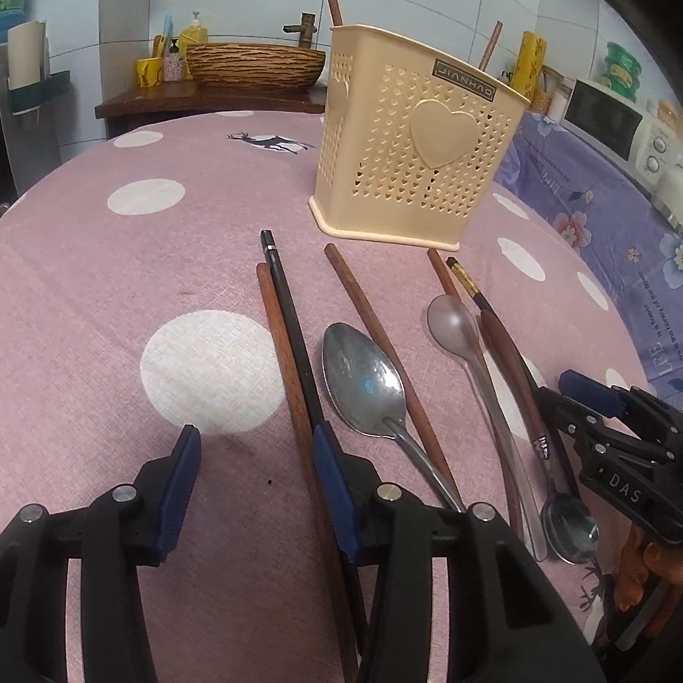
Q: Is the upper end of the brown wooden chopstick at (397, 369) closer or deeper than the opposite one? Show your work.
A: Ends: upper (326, 245); lower (454, 500)
Axis, lower to upper (right, down, forward): [-0.38, -0.79, 0.48]
Result: Deeper
